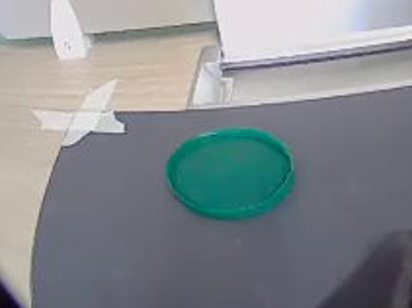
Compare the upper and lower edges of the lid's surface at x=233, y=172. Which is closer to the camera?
The lower edge.

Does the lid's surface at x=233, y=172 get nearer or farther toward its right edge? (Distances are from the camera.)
Nearer.

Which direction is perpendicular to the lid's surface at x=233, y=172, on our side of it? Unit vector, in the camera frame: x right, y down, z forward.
(-0.27, -0.77, -0.58)

